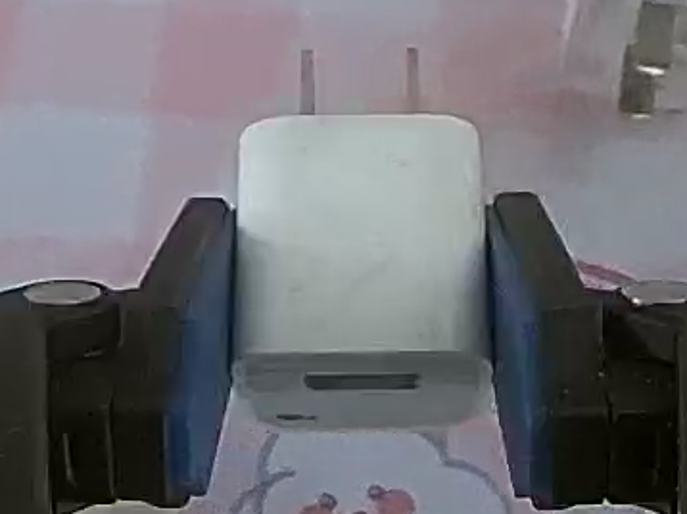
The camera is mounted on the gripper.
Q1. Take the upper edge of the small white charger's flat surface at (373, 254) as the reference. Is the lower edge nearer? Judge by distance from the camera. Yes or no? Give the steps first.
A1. Normal (right, down, forward): (-0.04, -0.46, -0.89)
Result: Yes

